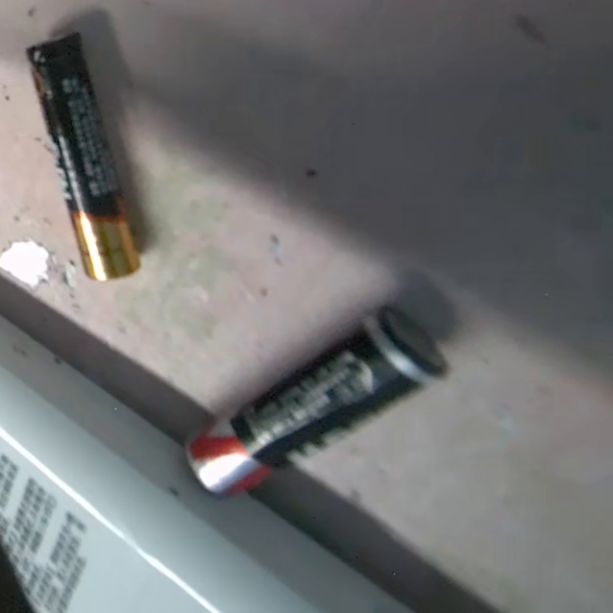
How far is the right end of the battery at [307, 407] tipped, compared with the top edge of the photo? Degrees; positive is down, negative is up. -32
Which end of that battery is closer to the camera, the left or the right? Right.
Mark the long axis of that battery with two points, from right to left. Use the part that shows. [425, 332] and [198, 476]
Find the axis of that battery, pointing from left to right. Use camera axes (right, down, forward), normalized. (0.71, -0.60, -0.37)
